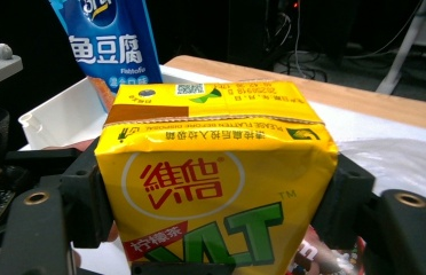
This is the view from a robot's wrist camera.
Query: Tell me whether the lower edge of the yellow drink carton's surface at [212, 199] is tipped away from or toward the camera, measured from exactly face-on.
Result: Away.
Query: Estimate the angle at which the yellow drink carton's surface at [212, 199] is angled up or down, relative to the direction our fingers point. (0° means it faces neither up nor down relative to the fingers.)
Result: 11 degrees down.
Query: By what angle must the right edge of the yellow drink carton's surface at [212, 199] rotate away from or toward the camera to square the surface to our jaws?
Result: Turn it 2 degrees away from the camera.
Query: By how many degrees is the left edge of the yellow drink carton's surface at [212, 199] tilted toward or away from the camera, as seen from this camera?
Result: 5 degrees toward.
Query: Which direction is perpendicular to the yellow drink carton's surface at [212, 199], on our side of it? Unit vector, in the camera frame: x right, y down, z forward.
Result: x=0.08, y=0.47, z=-0.88
